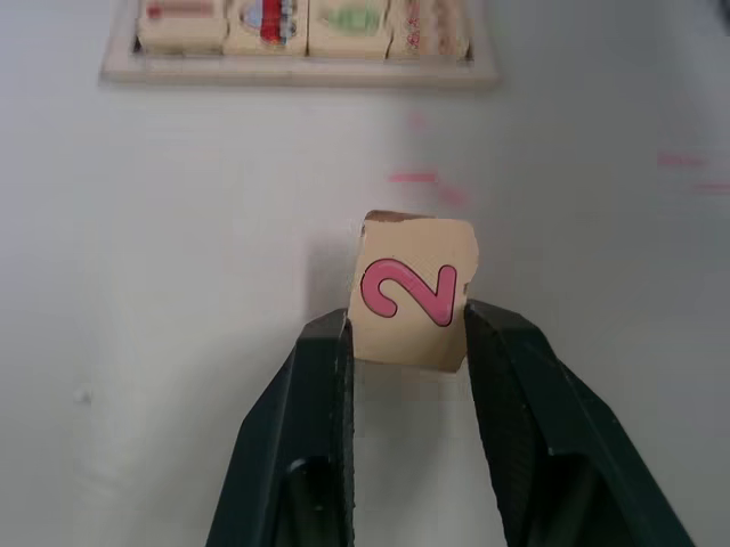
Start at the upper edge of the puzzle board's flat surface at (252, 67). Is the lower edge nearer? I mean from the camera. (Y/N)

Y

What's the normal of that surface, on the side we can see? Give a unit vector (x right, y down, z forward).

[0.07, -0.34, -0.94]

